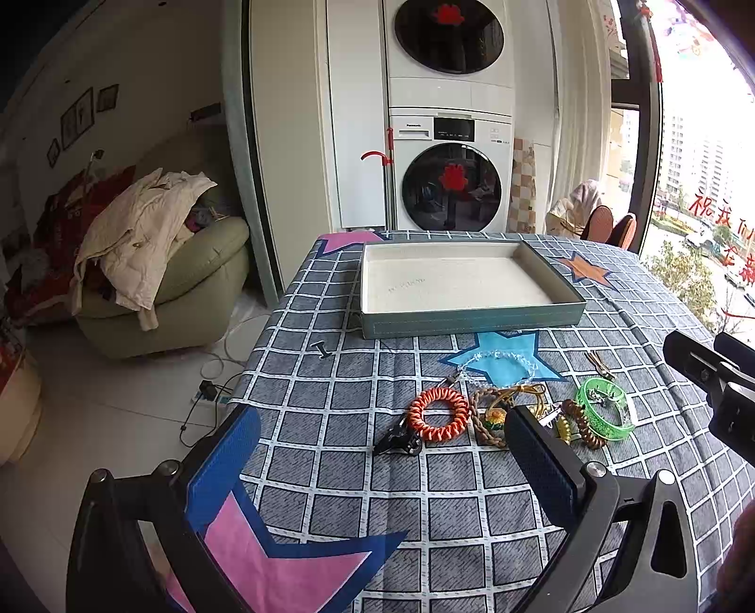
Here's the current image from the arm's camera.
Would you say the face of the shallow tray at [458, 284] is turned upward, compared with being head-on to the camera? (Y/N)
Y

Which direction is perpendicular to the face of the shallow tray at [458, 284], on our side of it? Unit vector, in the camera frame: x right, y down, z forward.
[-0.05, -0.83, -0.56]

